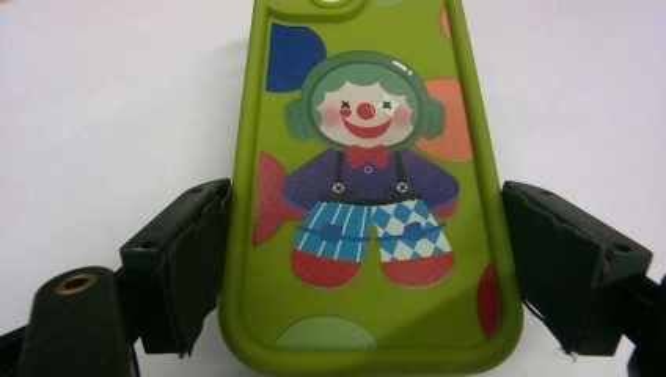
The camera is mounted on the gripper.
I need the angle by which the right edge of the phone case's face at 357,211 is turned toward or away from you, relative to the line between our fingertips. away by 1 degree
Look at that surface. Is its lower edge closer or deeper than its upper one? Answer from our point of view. closer
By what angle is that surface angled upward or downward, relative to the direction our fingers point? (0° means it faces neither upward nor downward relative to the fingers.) up by 39 degrees
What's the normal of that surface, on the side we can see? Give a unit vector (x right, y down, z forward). (0.02, -0.37, -0.93)
